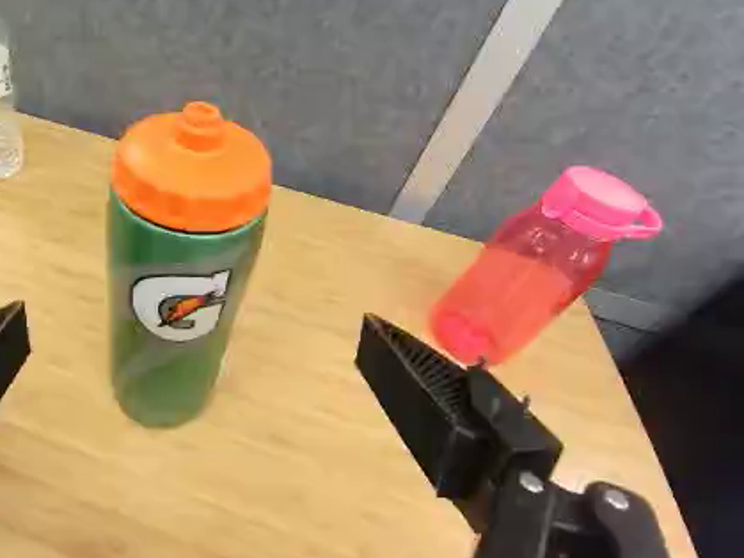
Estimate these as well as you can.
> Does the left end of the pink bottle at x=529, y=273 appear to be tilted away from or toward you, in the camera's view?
away from me
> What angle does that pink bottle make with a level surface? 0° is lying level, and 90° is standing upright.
86°
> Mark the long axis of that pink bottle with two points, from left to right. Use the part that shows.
x=448, y=352 and x=621, y=180
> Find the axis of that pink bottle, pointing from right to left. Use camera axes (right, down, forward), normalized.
x=-0.44, y=0.67, z=0.61
